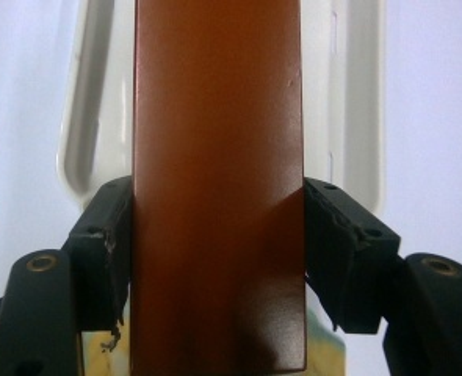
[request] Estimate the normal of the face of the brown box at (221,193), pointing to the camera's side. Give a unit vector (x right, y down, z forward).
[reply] [0.17, -0.06, -0.98]
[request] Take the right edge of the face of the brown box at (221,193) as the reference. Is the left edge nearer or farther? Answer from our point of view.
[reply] Nearer
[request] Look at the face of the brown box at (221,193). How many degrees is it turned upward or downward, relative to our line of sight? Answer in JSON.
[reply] {"direction": "up", "degrees": 3}
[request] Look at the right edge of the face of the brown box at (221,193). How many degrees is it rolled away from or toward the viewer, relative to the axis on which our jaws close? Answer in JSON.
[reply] {"direction": "away", "degrees": 2}
